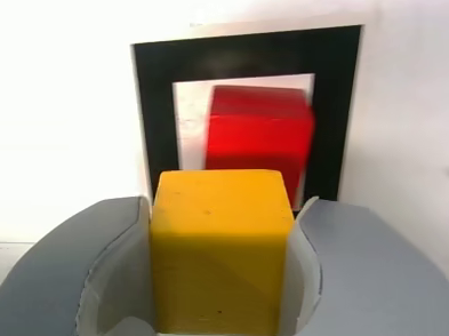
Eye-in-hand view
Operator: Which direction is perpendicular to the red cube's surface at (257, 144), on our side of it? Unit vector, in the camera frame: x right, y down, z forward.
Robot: (-0.01, 0.41, -0.91)
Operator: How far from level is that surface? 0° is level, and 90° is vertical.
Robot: 2 degrees.
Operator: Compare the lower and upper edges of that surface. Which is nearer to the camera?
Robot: Upper.
